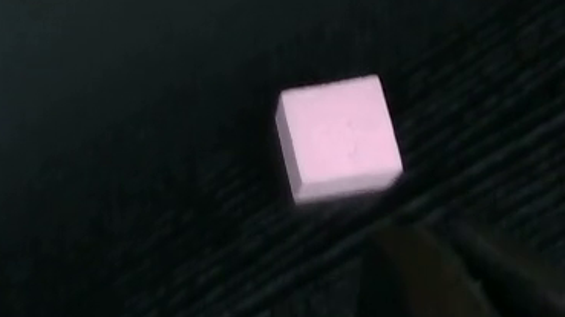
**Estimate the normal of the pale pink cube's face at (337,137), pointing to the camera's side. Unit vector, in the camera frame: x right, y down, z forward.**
x=0.03, y=-0.11, z=-0.99

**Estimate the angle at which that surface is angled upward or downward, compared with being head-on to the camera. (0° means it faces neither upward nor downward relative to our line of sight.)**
8 deg up

